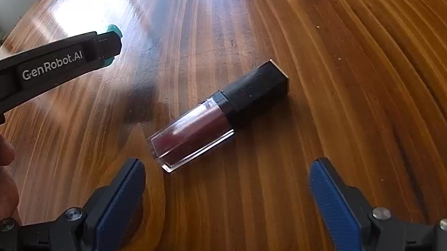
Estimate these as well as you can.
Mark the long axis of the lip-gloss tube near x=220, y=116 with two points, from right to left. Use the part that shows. x=284, y=72 and x=155, y=159
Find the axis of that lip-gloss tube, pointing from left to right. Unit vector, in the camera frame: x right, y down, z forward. x=0.83, y=-0.56, z=-0.02
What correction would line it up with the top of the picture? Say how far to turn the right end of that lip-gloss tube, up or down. Turn it 34 degrees down.
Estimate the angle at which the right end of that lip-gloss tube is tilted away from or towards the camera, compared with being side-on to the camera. 1 degree towards.
